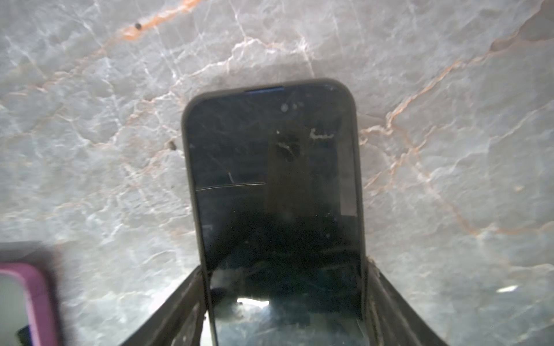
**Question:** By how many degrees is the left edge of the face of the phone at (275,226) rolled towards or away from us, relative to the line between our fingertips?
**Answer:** away by 3°

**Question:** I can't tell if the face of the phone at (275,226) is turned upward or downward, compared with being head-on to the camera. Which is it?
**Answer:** down

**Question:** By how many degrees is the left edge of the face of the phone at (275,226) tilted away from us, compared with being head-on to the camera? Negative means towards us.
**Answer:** 5

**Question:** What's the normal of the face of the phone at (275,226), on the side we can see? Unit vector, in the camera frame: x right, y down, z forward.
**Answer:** (-0.07, 0.13, -0.99)

